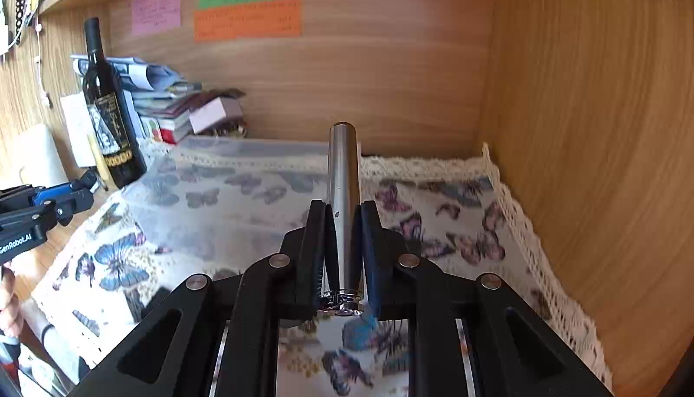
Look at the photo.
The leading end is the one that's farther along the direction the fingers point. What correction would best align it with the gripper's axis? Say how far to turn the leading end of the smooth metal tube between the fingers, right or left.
turn it 2 degrees right
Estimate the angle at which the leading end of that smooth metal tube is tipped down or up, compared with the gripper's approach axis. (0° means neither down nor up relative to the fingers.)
28 degrees up
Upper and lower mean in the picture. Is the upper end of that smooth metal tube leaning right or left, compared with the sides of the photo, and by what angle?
3 degrees left
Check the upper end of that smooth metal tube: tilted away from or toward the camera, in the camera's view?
away
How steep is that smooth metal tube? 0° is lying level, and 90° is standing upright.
15 degrees
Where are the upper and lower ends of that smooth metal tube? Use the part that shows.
[340, 122] and [350, 315]
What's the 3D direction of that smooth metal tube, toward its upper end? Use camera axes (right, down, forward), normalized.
(-0.05, -0.81, 0.58)
